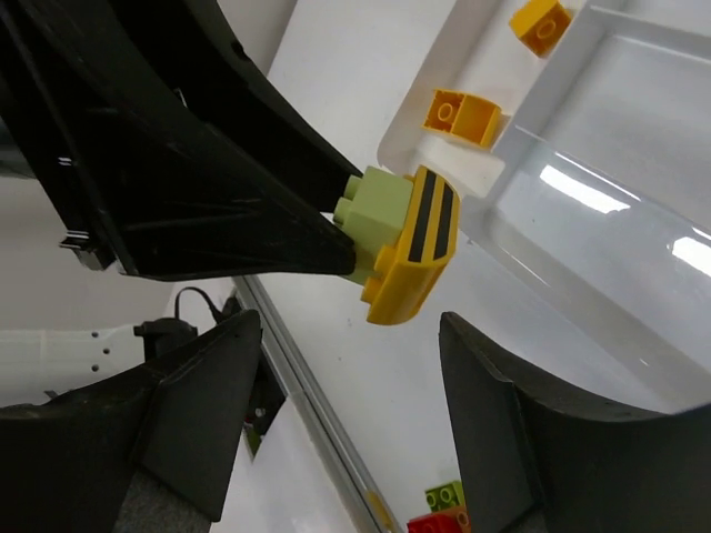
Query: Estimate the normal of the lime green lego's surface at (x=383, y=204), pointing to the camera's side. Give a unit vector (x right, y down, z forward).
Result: [0.22, -0.68, -0.70]
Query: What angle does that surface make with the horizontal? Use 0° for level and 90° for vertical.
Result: 69°
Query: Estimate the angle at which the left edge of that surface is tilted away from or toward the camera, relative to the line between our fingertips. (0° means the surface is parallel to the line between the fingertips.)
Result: 14° toward
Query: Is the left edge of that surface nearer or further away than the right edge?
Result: nearer
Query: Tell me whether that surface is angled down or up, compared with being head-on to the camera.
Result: up
